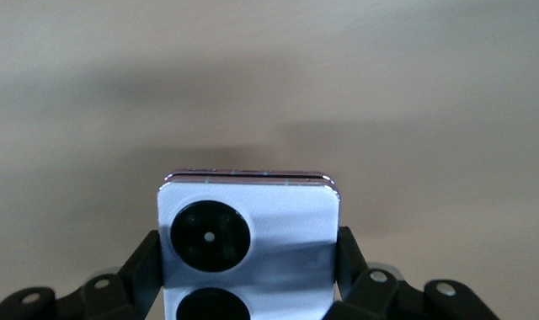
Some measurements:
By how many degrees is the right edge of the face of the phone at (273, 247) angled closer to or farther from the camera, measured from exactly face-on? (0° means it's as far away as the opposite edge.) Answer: 0°
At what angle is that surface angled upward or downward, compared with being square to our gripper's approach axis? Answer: 3° down
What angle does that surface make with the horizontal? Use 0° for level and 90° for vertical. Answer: 4°
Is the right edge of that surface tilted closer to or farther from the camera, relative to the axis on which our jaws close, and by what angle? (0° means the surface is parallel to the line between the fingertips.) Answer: 1° closer
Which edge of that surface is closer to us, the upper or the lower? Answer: Upper
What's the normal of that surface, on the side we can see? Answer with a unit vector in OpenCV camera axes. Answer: x=-0.01, y=0.29, z=-0.96
